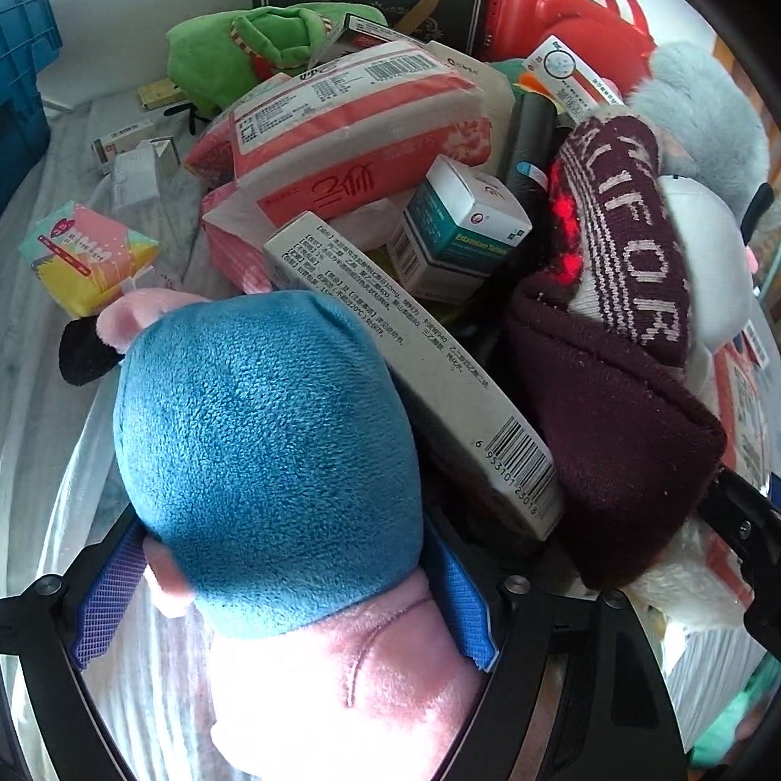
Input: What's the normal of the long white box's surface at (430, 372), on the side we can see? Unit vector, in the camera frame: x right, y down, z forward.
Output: x=0.18, y=-0.20, z=-0.96
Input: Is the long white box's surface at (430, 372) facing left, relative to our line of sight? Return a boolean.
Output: false
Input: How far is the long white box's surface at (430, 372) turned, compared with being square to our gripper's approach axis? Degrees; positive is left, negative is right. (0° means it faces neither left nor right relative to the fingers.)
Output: 7
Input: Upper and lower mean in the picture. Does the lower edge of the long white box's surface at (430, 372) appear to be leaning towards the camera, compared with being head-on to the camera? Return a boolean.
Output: true
